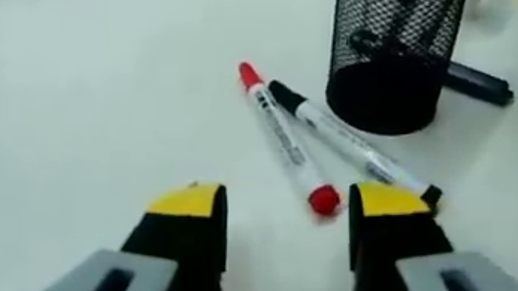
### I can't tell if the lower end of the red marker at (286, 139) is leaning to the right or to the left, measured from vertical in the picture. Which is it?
To the right

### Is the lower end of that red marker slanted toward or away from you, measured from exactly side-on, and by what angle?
Toward me by 42°

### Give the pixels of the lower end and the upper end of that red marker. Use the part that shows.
(332, 214) and (242, 62)

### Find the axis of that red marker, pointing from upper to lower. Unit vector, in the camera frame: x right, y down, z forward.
x=0.33, y=0.70, z=-0.64

